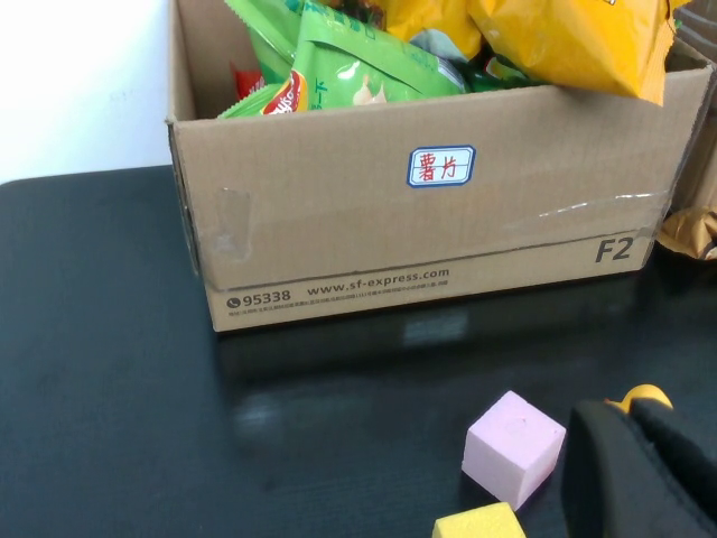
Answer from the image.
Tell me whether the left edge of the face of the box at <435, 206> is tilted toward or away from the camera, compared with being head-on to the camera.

Toward.

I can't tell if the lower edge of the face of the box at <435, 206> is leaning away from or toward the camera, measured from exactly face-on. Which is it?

Away.

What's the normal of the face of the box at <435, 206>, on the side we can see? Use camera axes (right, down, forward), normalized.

(0.23, 0.67, -0.71)

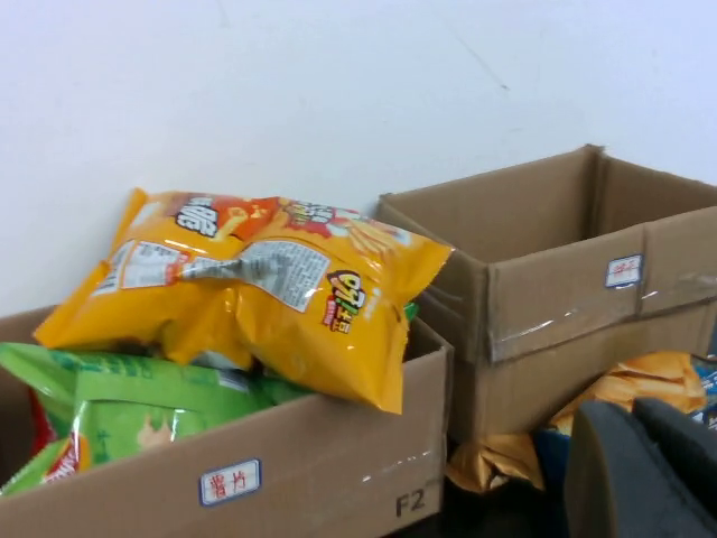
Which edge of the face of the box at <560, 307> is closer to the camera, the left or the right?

Left.

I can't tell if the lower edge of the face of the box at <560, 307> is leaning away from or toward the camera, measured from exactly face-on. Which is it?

Away.

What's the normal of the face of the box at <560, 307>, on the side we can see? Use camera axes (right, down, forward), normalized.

(0.43, 0.44, -0.79)

